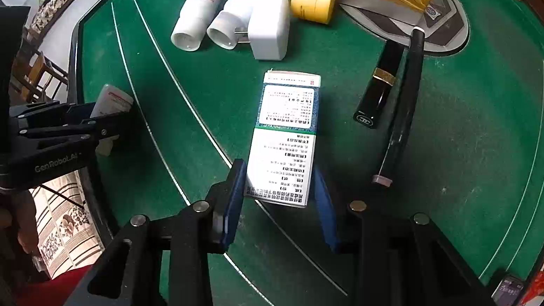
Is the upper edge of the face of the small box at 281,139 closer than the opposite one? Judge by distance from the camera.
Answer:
No
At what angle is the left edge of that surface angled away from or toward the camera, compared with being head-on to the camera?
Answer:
Away from the camera by 7 degrees
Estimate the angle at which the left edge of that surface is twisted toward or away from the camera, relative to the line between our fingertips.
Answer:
Away from the camera by 8 degrees
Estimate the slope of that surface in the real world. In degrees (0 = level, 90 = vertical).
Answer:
2 degrees
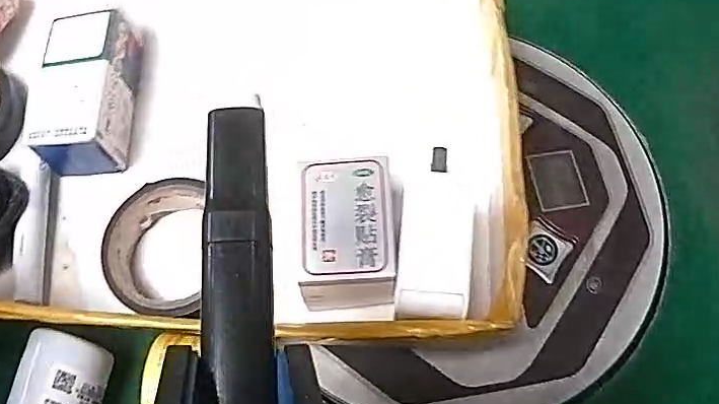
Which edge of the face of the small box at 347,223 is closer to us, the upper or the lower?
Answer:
The lower edge
